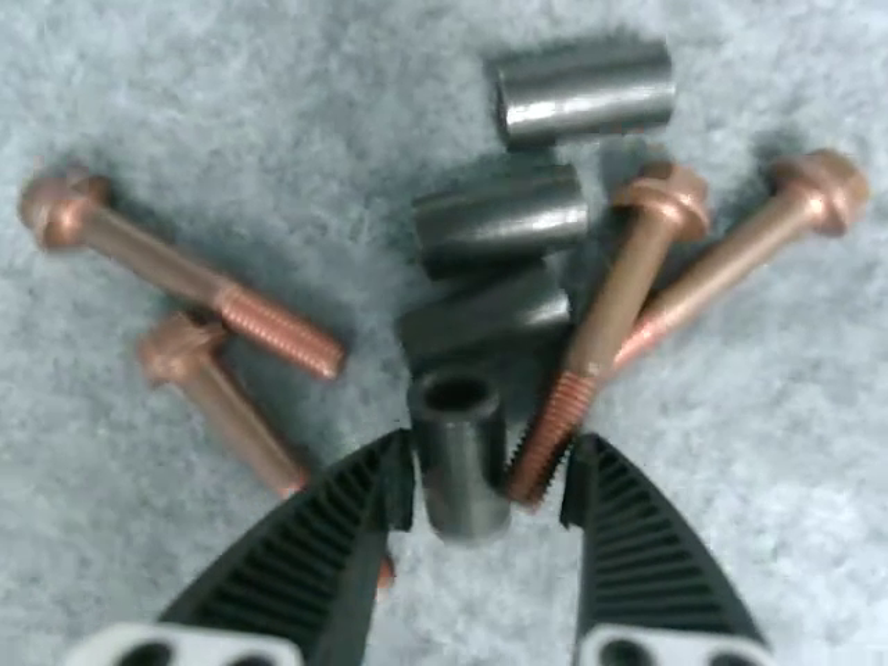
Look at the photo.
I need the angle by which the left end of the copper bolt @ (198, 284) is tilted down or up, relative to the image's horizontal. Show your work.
Ends: left (26, 185); right (342, 366)
Result: 30° up

